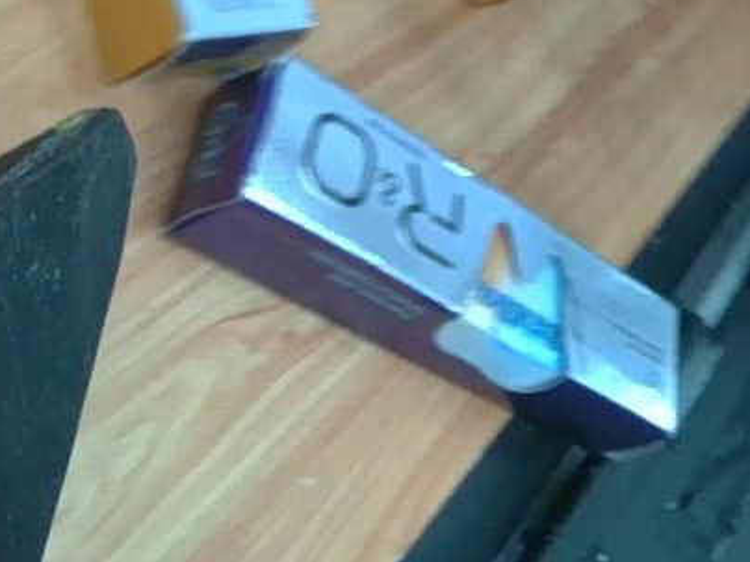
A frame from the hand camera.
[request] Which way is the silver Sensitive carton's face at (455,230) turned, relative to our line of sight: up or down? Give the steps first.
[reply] Normal (right, down, forward): (0.66, -0.19, -0.72)
Result: Up
